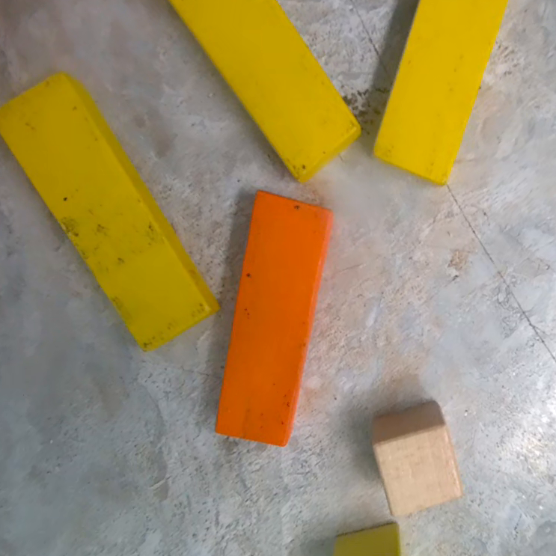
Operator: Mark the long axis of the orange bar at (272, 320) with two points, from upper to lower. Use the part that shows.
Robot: (294, 199) and (249, 442)
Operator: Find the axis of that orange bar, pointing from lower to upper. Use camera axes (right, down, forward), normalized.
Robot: [0.20, -0.97, -0.11]
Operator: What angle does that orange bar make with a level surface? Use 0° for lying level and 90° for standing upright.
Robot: 0 deg
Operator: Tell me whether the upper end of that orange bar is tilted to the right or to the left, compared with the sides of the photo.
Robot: right
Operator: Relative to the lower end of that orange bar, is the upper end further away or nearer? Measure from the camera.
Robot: nearer
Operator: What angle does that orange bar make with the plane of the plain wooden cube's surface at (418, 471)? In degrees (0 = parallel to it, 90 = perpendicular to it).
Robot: 1 deg
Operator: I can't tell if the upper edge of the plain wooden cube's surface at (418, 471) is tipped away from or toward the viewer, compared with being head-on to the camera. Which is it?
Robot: toward
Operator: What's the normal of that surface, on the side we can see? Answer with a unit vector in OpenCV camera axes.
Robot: [-0.21, 0.08, -0.98]
